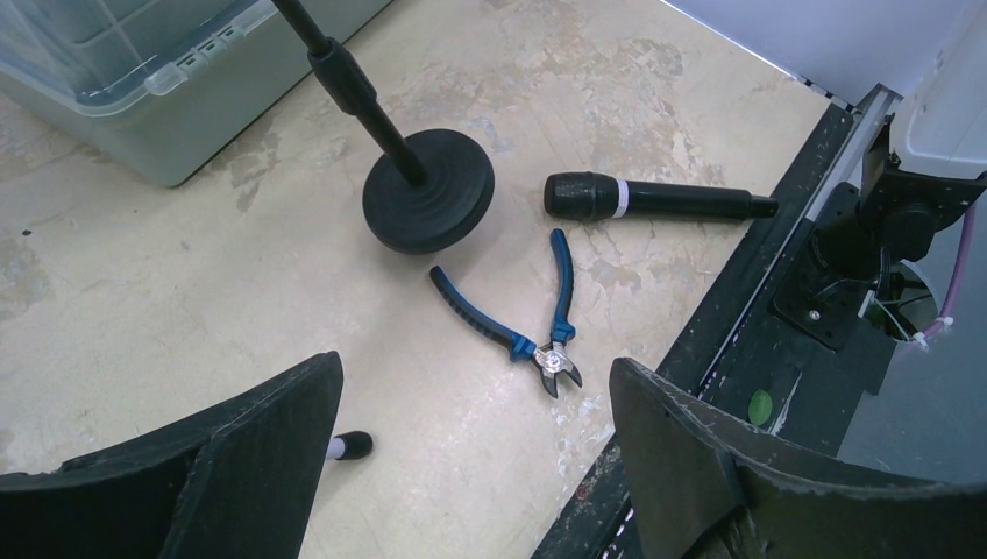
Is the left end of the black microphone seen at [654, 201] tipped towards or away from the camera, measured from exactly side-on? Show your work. Ends: left [544, 195]; right [778, 206]
Axis, right to left (right, down, forward): x=-0.98, y=-0.01, z=-0.19
Result: towards
